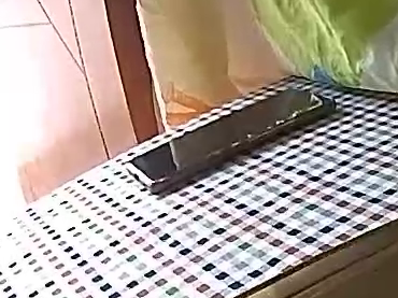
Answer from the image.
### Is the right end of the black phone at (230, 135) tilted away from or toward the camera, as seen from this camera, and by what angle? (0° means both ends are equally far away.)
away from the camera by 21 degrees

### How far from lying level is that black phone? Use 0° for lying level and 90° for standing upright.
0 degrees

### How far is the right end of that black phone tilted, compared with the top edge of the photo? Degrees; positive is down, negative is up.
-25

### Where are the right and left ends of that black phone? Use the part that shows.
(328, 92) and (135, 181)

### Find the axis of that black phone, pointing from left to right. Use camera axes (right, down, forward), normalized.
(0.87, -0.38, 0.30)

